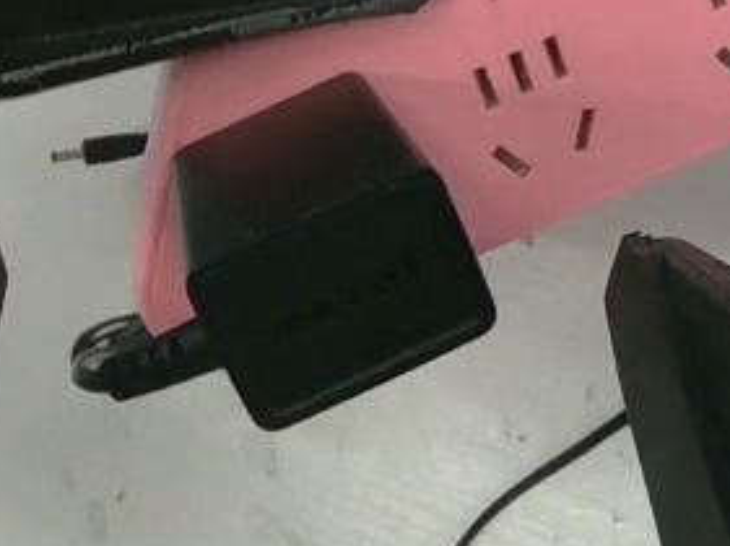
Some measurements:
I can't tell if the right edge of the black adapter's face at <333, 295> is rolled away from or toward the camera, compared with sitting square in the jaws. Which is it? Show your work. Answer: Normal (right, down, forward): (0.19, 0.33, -0.92)
Line between the fingertips: (1.00, 0.00, 0.04)
Result: away
